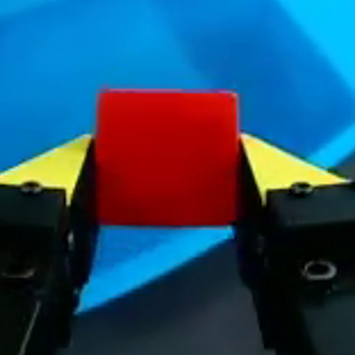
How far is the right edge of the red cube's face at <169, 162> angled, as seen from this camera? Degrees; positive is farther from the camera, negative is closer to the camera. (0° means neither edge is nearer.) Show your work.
Normal (right, down, forward): [0.04, 0.15, -0.99]
Result: 1
